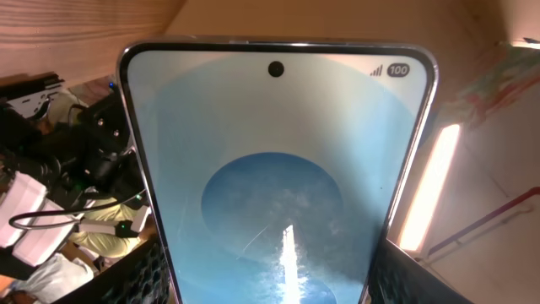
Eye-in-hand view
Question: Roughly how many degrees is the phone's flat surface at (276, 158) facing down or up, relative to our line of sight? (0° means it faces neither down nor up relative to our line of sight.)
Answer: 27 degrees down.

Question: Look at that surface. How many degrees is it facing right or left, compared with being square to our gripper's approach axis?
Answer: 1 degree left.

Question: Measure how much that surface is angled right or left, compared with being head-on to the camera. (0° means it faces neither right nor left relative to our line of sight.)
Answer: 0 degrees.

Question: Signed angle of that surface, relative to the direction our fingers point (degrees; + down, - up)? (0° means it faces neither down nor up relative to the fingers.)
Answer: 0

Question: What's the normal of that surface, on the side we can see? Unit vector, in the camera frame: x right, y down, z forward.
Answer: x=-0.02, y=0.43, z=-0.90

